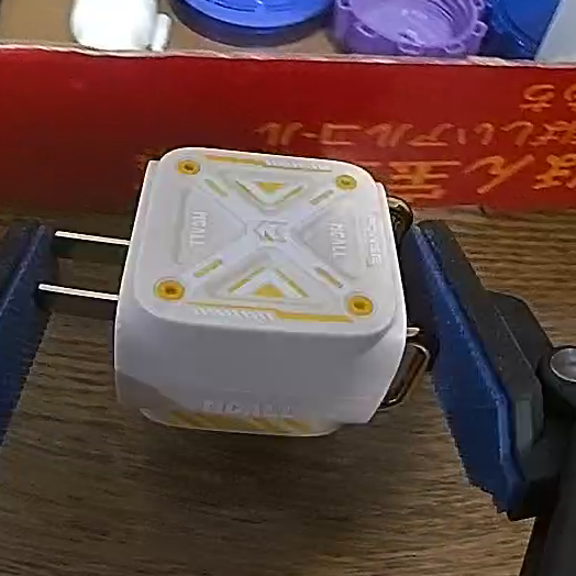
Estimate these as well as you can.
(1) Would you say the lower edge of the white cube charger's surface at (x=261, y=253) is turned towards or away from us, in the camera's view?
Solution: Towards
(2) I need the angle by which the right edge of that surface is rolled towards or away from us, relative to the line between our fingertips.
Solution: 4° away
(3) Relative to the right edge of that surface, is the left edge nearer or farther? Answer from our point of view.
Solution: Nearer
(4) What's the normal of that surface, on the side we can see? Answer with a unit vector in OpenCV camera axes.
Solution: [0.15, -0.58, -0.80]
